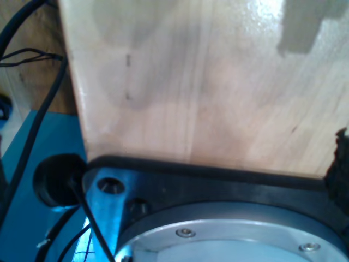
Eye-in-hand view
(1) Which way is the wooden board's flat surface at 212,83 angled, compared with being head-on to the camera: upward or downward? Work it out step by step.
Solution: Normal (right, down, forward): [-0.08, 0.68, -0.73]
Result: Down.
